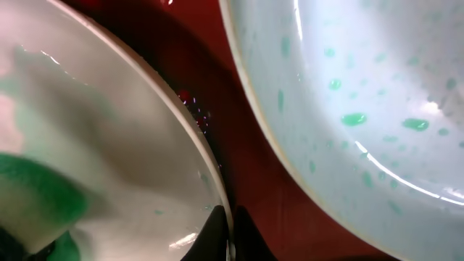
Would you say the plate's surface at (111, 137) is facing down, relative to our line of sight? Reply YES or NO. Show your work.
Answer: Normal (right, down, forward): (-0.17, 0.43, -0.89)
Result: YES
